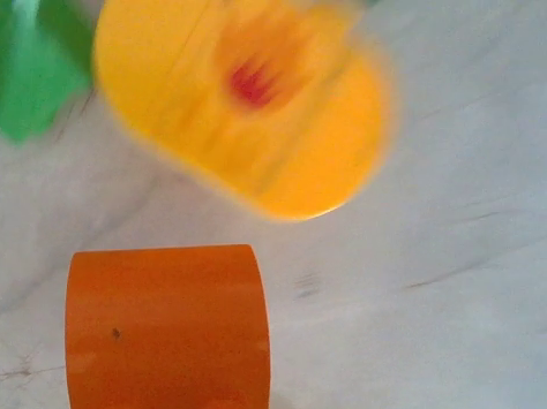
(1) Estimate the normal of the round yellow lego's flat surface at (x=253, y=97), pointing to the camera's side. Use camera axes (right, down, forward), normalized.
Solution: [0.29, 0.16, -0.94]
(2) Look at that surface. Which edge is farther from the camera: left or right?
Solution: Right.
